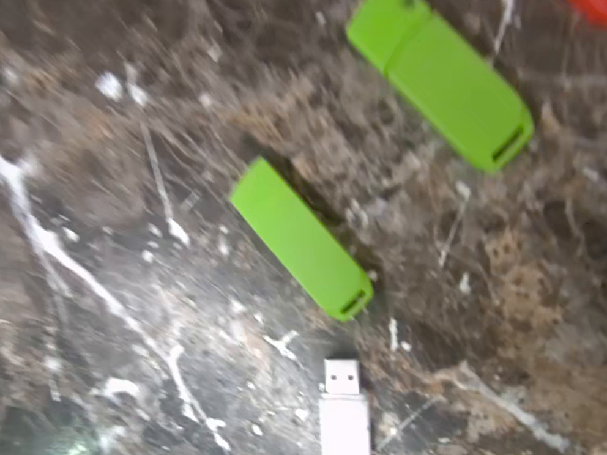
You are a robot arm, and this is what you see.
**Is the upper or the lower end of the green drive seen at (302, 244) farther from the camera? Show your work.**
Ends: upper (243, 170); lower (359, 314)
Axis, lower to upper (right, down, forward): x=-0.66, y=-0.74, z=0.17
Result: The upper end.

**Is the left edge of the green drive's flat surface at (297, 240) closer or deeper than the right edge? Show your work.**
Normal (right, down, forward): x=-0.25, y=-0.01, z=-0.97
Result: Deeper.

